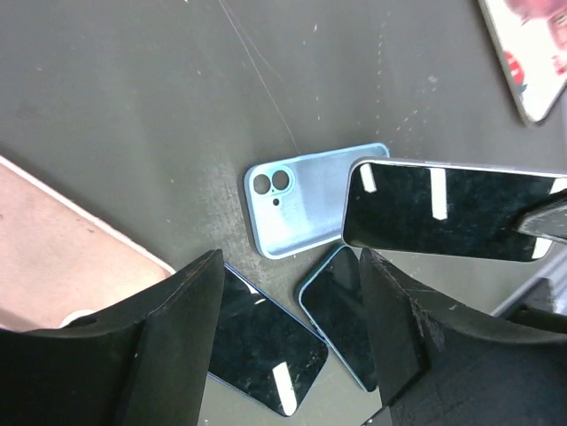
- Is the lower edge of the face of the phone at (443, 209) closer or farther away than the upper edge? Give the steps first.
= Normal (right, down, forward): [-0.08, 0.48, -0.87]
Result: Farther away.
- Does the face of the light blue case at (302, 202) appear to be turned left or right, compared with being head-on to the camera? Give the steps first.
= Normal (right, down, forward): [0.51, 0.03, -0.86]
Result: Right.
